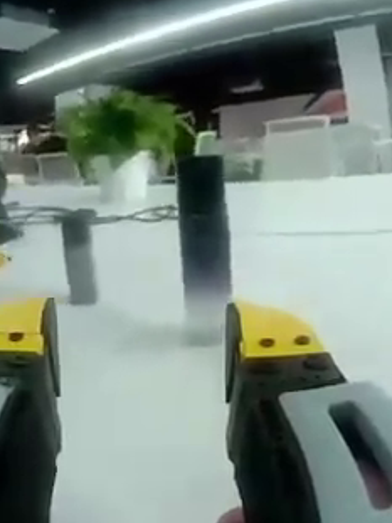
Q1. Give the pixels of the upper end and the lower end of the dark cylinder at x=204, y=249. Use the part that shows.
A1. x=199, y=156 and x=206, y=341

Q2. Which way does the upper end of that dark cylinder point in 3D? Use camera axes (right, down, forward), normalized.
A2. (-0.05, -0.95, -0.30)

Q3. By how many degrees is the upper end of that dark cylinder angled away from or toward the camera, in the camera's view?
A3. toward by 17 degrees

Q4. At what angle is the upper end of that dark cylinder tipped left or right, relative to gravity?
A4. right by 1 degree

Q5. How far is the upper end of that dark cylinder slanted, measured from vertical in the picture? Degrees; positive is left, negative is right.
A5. 2

